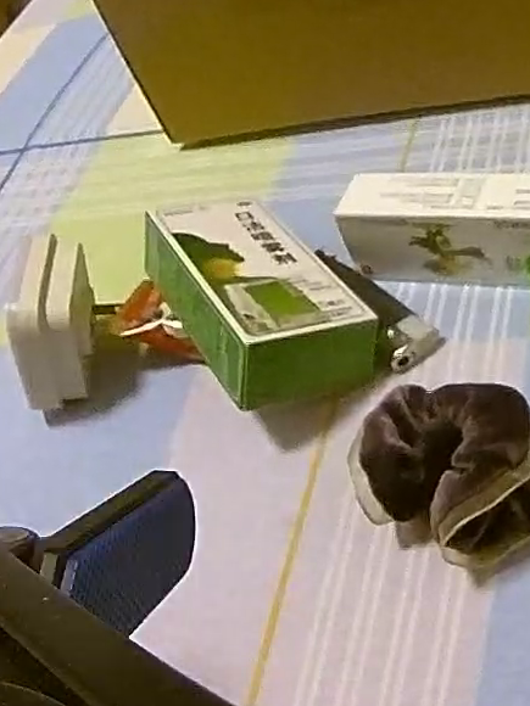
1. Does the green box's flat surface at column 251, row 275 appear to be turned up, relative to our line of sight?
Yes
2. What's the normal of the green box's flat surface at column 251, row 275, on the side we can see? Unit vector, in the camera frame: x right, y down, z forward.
(0.05, -0.83, -0.56)
